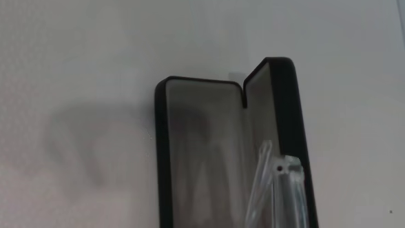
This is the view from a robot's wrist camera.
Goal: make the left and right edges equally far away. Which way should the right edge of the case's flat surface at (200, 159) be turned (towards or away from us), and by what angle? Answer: turn it 29° towards us
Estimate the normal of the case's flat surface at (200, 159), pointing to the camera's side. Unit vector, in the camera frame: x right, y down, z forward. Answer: x=0.48, y=-0.14, z=-0.86
